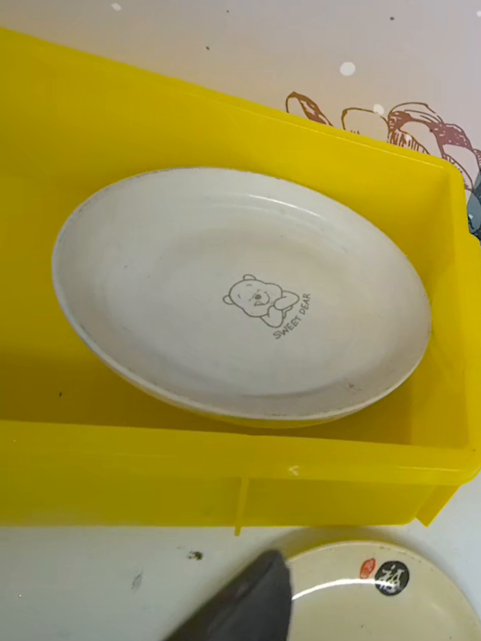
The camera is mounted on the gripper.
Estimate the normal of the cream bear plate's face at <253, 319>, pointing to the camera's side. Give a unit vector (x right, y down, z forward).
[0.15, -0.66, -0.73]

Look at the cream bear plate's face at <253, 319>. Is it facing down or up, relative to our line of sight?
up

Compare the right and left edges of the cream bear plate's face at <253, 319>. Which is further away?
right

